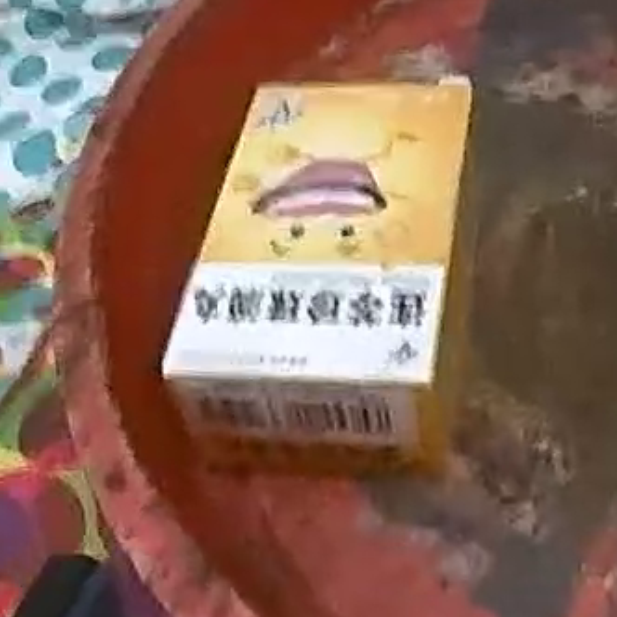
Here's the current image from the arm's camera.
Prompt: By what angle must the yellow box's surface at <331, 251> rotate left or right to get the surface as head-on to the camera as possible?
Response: turn it right by 13°

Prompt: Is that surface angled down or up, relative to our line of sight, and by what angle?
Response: up by 45°

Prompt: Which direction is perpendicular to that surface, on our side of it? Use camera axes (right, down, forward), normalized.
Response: [-0.17, -0.66, -0.73]

